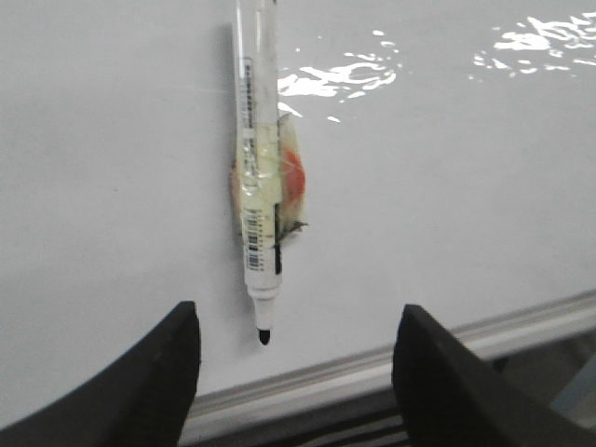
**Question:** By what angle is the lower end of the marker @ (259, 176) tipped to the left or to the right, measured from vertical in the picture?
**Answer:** right by 2 degrees

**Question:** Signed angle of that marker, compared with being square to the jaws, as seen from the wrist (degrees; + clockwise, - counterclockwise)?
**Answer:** -3

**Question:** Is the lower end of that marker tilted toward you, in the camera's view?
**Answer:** nope

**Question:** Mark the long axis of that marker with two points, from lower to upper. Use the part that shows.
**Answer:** (265, 344) and (253, 0)

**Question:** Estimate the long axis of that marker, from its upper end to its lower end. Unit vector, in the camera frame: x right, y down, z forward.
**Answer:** [0.02, 0.97, 0.24]

